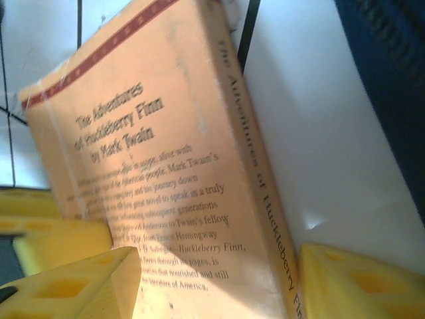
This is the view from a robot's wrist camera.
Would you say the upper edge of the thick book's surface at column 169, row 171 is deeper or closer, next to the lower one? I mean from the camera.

Closer.

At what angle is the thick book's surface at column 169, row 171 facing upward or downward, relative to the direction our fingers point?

Up by 13 degrees.

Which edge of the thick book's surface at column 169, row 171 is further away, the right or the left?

Left.

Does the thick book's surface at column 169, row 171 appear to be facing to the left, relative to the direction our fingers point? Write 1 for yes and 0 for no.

1

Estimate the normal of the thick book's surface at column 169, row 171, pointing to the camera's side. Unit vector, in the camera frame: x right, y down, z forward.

[-0.52, 0.20, -0.83]

